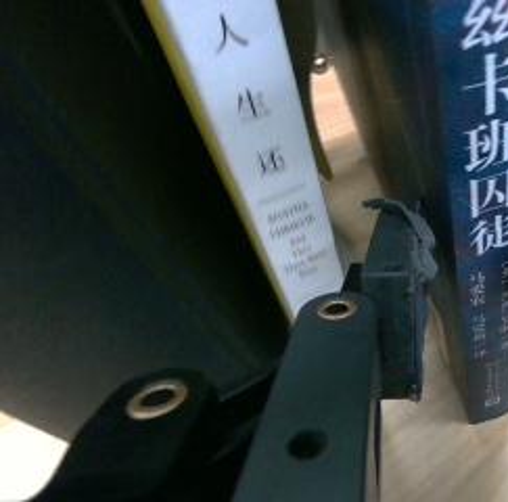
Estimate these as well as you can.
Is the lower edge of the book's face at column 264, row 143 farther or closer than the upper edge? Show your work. Normal (right, down, forward): (0.27, 0.59, -0.76)
Result: farther
